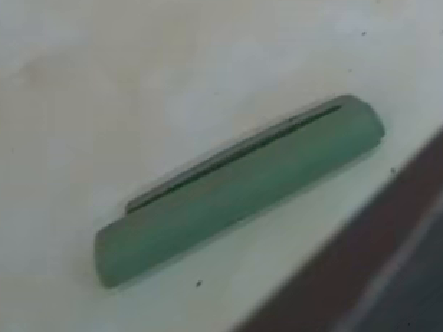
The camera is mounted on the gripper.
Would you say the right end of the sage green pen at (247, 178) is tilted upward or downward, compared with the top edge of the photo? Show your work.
Ends: right (377, 108); left (94, 260)
Result: Up.
